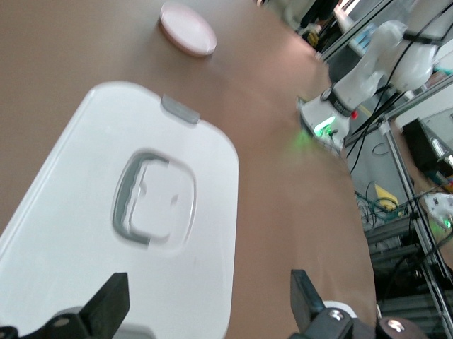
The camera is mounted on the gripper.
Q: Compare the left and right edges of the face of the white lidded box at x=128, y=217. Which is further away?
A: Right.
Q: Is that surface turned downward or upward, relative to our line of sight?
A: Up.
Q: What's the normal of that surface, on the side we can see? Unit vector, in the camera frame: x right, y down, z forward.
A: x=0.58, y=-0.49, z=-0.65
